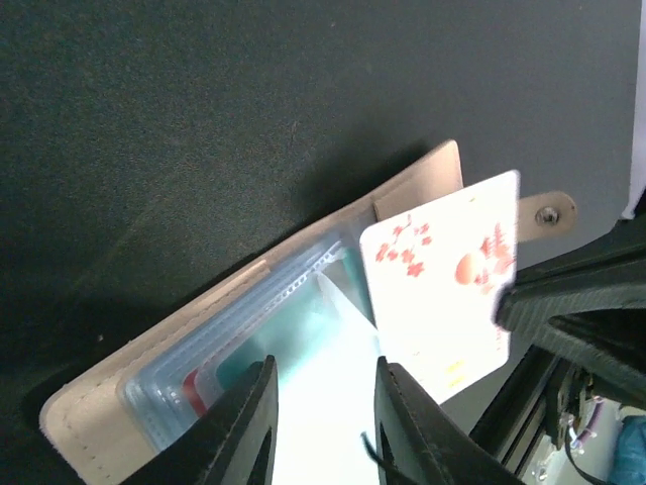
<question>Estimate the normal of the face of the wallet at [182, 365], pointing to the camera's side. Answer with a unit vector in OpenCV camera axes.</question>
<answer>x=0.60, y=0.14, z=-0.79</answer>
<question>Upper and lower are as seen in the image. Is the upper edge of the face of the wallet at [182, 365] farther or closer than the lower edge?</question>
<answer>Closer.</answer>
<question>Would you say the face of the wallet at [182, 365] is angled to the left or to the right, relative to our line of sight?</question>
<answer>Right.</answer>
